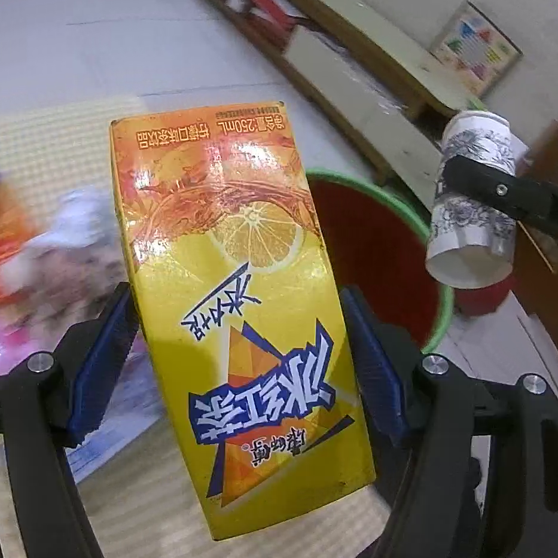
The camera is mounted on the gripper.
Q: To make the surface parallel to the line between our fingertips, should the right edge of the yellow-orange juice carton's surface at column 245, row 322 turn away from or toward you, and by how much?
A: Turn it 12° toward me
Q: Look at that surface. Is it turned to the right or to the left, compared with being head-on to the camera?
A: Right
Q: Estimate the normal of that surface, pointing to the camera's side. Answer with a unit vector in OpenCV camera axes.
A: x=0.31, y=-0.09, z=-0.95
